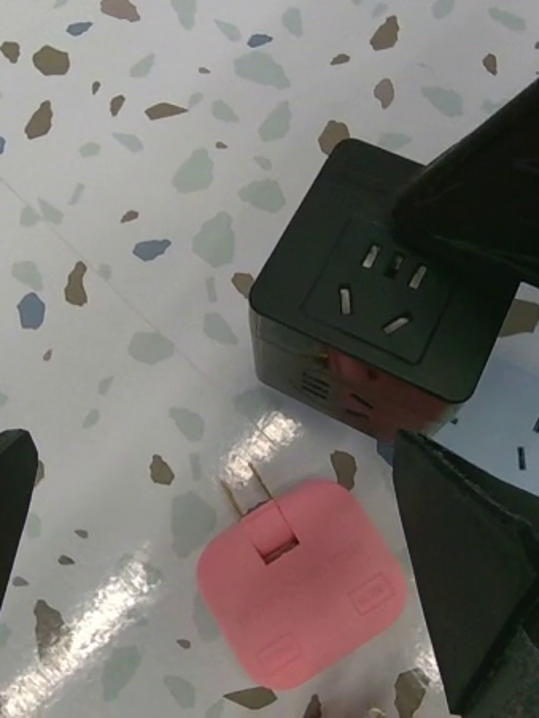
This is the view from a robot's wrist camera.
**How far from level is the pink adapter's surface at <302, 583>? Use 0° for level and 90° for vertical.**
1°

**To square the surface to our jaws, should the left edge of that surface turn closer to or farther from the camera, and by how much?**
Turn it closer to the camera by 5°

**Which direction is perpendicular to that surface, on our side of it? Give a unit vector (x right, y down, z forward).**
[-0.03, -0.19, -0.98]

